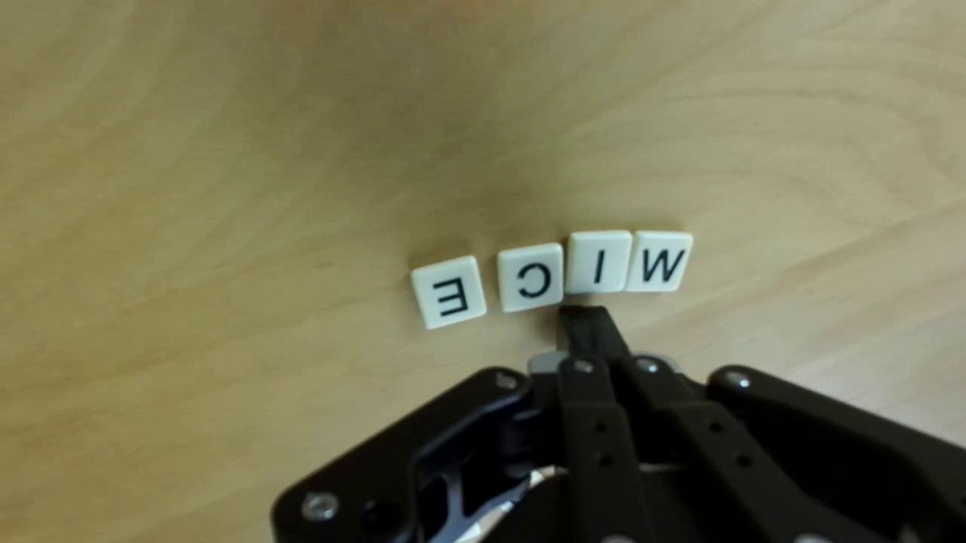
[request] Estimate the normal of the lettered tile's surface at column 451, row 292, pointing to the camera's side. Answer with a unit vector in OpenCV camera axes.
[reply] [0.25, 0.48, -0.84]
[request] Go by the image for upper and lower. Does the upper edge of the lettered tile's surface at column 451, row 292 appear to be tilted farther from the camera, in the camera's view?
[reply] no
